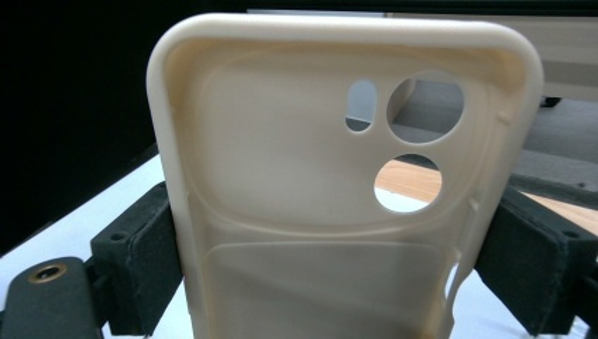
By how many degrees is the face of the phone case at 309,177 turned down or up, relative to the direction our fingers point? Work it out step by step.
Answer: Normal (right, down, forward): (-0.04, 0.37, -0.93)
Fingers: (-0.01, -0.31, 0.95)
Result: Down by 4 deg.
